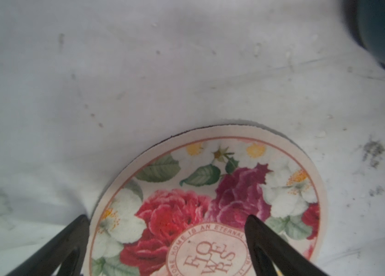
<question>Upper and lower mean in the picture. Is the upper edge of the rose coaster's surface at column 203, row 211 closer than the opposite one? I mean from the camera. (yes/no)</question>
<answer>Yes</answer>
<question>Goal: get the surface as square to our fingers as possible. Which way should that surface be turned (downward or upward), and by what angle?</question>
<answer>Turn it down by 11 degrees</answer>
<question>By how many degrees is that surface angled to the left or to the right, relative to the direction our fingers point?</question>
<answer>Right by 7 degrees</answer>
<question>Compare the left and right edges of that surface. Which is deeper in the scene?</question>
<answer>Right</answer>
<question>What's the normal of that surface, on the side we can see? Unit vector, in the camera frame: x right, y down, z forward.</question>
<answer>(0.26, 0.28, -0.92)</answer>
